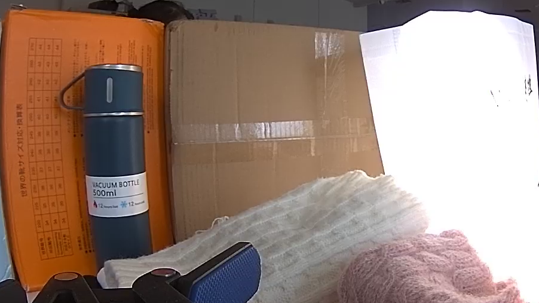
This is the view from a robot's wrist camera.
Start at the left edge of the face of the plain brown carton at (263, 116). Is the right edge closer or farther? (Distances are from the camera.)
farther
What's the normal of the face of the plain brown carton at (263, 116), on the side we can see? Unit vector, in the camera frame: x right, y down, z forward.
x=0.36, y=0.02, z=-0.93
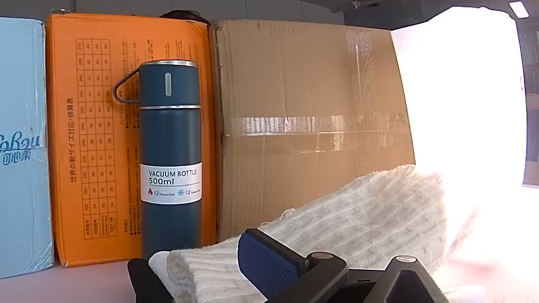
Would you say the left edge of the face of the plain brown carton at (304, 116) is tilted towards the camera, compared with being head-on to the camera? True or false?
true
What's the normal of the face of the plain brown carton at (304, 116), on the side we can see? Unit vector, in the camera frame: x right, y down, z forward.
x=0.37, y=0.05, z=-0.93
